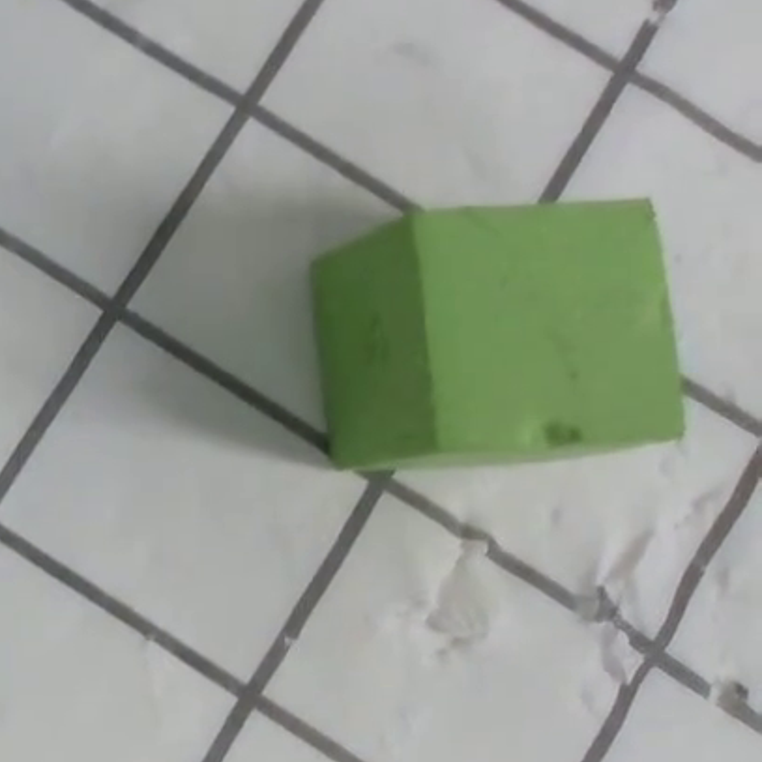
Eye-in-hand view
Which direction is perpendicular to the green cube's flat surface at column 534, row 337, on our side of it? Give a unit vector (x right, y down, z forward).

(0.41, -0.14, -0.90)

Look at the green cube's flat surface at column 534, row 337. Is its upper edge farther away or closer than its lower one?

farther away

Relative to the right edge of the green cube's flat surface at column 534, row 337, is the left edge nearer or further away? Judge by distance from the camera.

nearer

